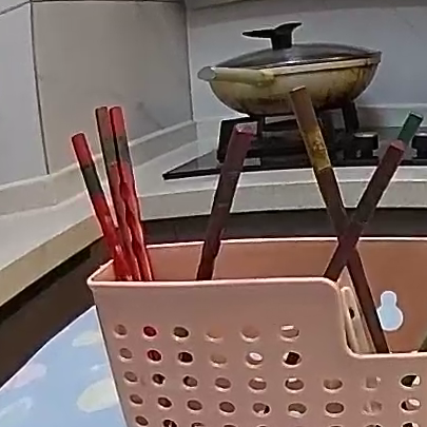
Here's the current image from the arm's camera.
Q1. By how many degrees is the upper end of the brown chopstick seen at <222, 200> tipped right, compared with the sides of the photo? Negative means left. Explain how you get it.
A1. Ends: upper <245, 121>; lower <203, 280>
Result: 15

